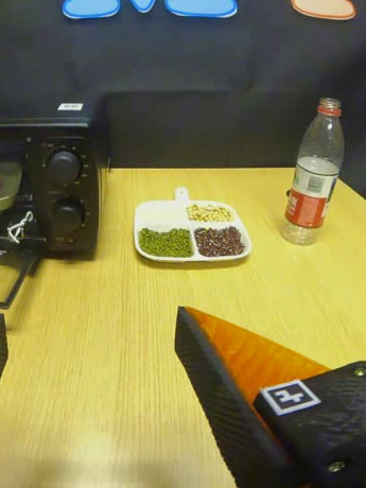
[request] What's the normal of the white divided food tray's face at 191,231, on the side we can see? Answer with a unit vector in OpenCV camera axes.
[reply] x=0.06, y=-0.78, z=-0.62
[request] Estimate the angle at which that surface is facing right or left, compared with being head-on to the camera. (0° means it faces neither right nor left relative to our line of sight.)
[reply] right by 6°
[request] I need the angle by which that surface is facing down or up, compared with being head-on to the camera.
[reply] up by 54°
